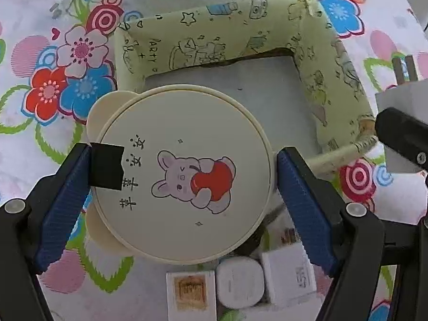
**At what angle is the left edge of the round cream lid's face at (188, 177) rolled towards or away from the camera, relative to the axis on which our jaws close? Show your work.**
Normal (right, down, forward): [0.13, 0.02, -0.99]
Line between the fingertips: [0.99, -0.01, 0.12]
Result: 1 deg towards the camera.

